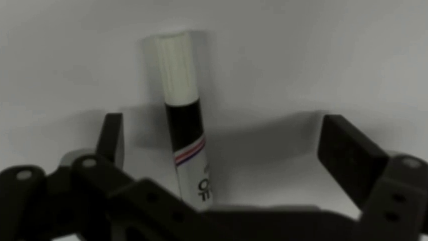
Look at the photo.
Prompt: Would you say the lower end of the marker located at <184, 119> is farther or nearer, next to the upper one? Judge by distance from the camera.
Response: farther

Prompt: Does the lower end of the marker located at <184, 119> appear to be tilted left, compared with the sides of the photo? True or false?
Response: false

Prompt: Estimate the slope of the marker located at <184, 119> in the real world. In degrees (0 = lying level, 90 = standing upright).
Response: 6°

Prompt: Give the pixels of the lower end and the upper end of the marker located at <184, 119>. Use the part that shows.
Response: <199, 210> and <170, 34>

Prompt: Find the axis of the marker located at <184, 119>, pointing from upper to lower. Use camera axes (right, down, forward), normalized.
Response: (0.13, 0.93, 0.34)

